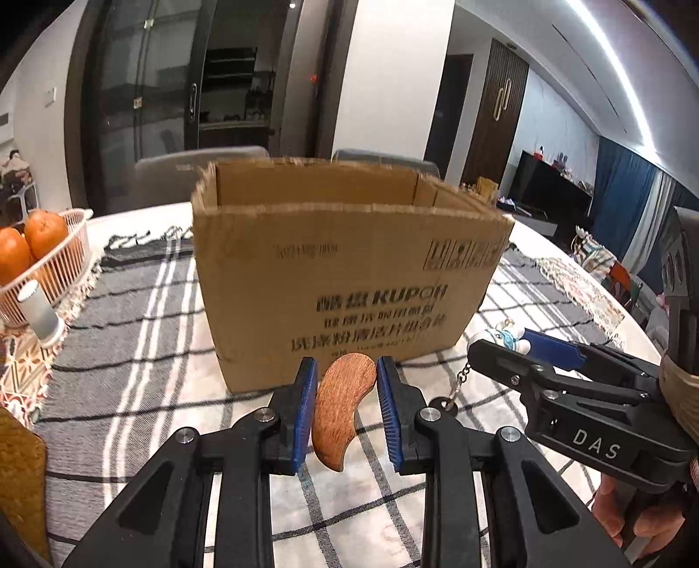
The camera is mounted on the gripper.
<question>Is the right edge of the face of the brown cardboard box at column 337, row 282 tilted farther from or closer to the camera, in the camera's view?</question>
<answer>farther from the camera</answer>
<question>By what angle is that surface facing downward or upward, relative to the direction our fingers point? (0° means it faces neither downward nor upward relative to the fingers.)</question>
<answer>25 degrees downward</answer>
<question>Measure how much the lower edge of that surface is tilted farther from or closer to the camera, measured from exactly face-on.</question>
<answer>38 degrees farther from the camera</answer>
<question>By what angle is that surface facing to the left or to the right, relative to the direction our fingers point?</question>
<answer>21 degrees to the right</answer>
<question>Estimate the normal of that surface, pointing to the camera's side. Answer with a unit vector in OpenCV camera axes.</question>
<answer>x=0.35, y=0.58, z=-0.74</answer>
